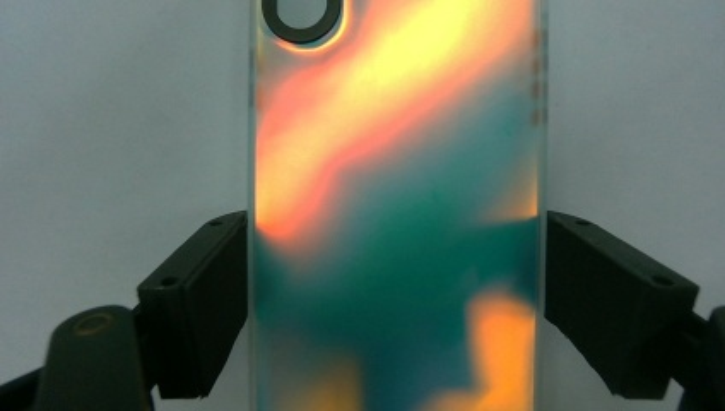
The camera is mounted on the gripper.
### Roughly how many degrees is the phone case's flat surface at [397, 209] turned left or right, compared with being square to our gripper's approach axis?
Right by 1 deg

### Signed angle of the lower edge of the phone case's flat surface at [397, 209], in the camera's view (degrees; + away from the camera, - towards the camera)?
1

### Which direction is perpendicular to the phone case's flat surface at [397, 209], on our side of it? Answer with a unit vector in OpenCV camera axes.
(0.01, 0.00, -1.00)

